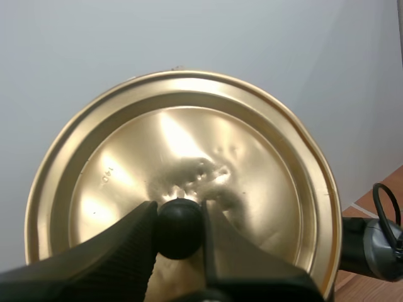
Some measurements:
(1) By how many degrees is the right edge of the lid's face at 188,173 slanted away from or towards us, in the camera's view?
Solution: Towards by 4 degrees.
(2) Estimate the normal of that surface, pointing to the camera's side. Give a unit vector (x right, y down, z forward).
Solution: (-0.03, -0.10, -0.99)
